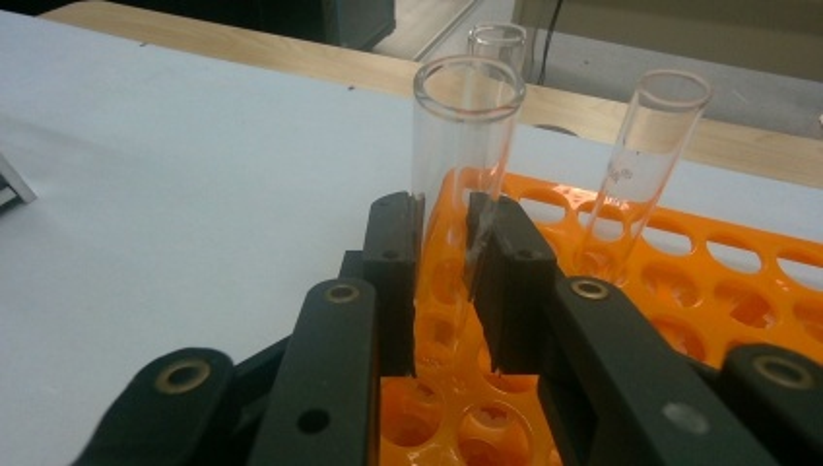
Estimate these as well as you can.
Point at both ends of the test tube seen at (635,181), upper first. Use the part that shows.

(677,70) and (597,280)

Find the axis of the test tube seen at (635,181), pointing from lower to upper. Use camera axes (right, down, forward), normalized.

[-0.16, -0.58, -0.80]

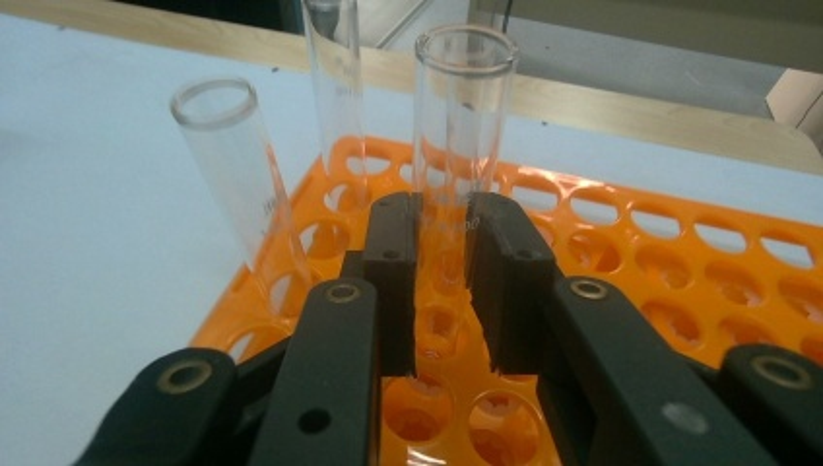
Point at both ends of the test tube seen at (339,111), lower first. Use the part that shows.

(350,209) and (328,0)

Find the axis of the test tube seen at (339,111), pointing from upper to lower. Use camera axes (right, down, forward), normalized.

[-0.05, 0.58, 0.81]

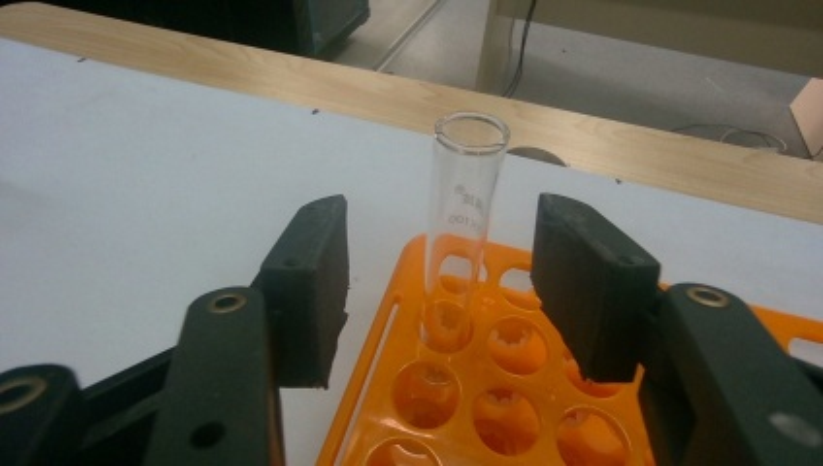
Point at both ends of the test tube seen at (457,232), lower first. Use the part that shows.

(439,350) and (474,112)

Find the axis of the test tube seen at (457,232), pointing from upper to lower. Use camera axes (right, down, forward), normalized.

[-0.02, 0.68, 0.73]

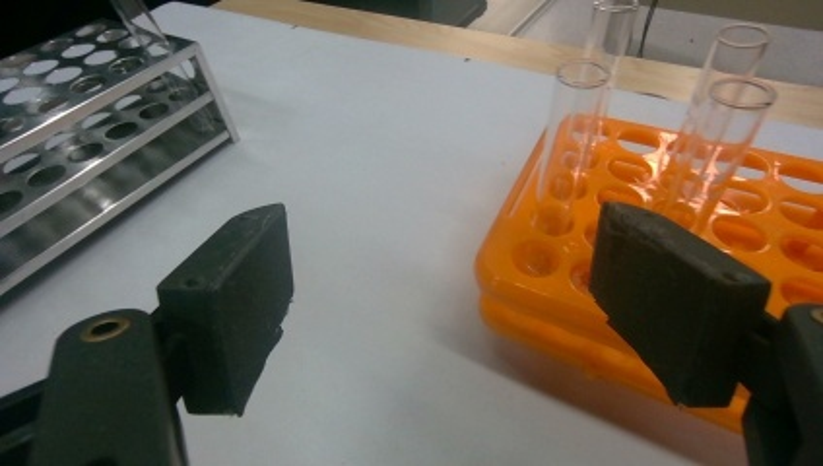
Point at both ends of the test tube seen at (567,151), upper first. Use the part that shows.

(587,60) and (548,234)

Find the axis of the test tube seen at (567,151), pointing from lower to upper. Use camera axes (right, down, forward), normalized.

[-0.18, -0.46, -0.87]

